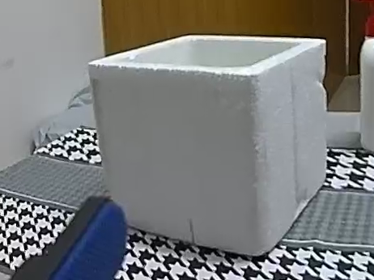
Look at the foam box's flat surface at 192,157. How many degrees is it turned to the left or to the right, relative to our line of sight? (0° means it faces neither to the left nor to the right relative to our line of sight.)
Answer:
Left by 34°
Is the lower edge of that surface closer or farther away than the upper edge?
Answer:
Farther away
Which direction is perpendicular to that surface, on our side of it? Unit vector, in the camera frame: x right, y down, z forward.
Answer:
x=-0.53, y=0.32, z=-0.78
